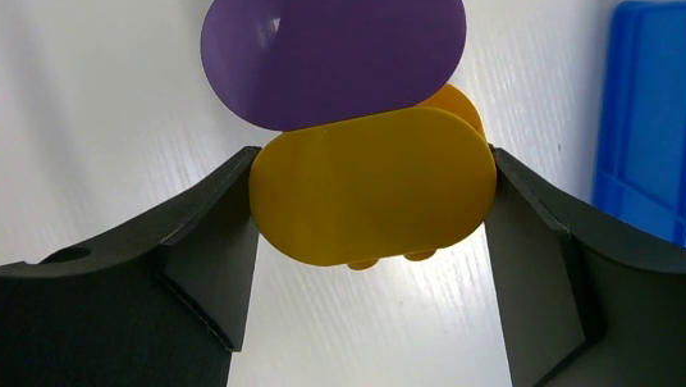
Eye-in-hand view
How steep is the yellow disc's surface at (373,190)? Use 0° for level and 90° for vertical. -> 9°
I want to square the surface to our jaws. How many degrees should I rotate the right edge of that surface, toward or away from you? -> turn it 4° away from me
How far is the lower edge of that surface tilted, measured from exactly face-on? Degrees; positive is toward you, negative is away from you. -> -26
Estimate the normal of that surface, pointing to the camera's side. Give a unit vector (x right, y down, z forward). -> (-0.13, 0.44, -0.89)
